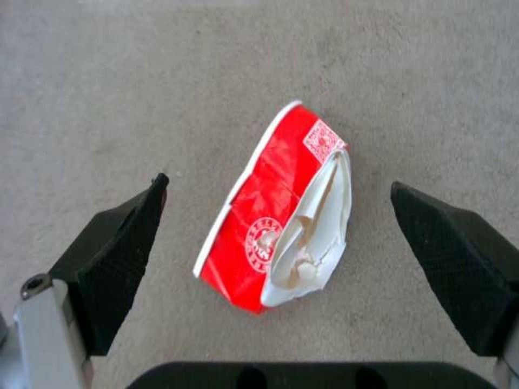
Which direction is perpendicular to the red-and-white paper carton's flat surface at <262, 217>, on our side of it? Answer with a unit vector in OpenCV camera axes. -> x=-0.07, y=-0.23, z=-0.97
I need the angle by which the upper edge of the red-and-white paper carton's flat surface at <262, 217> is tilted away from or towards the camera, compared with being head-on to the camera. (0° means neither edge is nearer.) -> 10° away
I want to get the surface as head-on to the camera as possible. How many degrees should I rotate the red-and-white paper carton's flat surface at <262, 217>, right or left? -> Turn it 3° right
